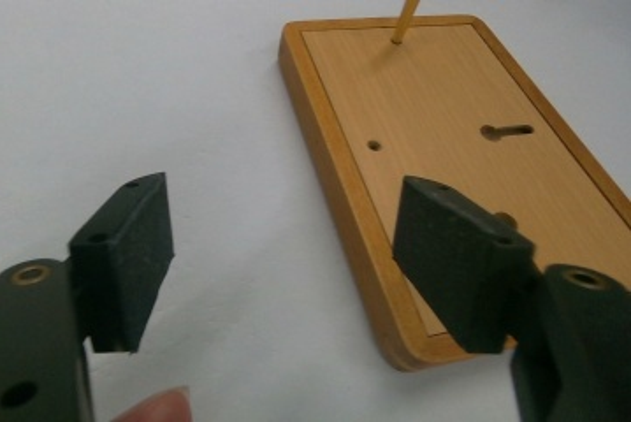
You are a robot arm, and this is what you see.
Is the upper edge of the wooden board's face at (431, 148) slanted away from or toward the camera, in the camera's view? away
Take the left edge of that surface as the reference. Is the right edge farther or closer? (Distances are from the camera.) farther
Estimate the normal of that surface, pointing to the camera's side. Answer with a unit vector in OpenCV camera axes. (0.22, -0.50, -0.84)
